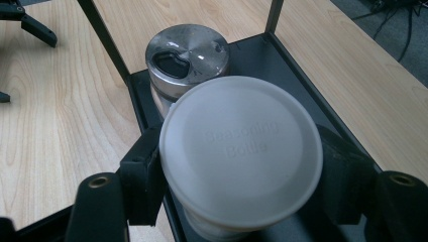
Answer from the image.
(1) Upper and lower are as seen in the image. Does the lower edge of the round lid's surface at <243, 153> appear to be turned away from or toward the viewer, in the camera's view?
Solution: toward
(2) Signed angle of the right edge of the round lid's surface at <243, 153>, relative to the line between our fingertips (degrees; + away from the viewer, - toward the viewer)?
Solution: 3
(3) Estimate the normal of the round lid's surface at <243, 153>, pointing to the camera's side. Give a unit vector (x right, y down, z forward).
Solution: (0.06, -0.55, -0.84)
